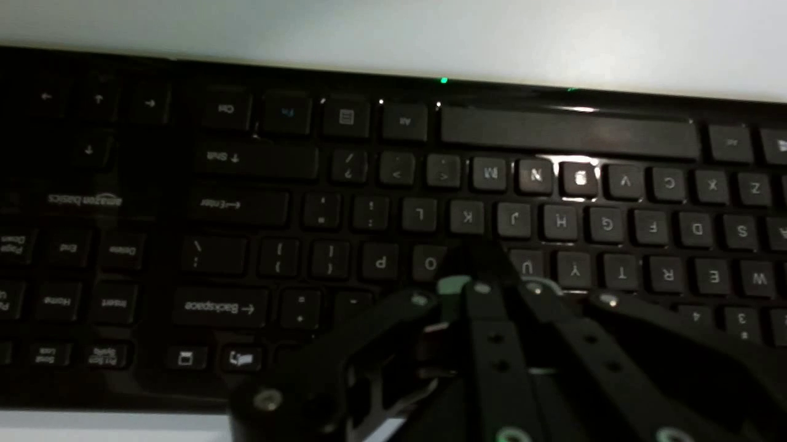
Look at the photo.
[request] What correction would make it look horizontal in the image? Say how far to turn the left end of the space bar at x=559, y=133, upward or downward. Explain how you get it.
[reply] Ends: left x=439, y=124; right x=702, y=143
Result: turn it 4° down
